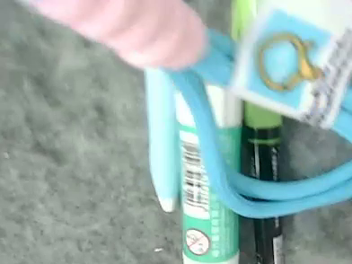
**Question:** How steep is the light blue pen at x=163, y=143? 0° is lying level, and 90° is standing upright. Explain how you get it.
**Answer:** Ends: upper x=156, y=69; lower x=169, y=212
Axis, lower to upper (right, down, forward): [-0.04, -0.97, -0.22]
Up: [-0.27, 0.21, -0.94]
Result: 1°.

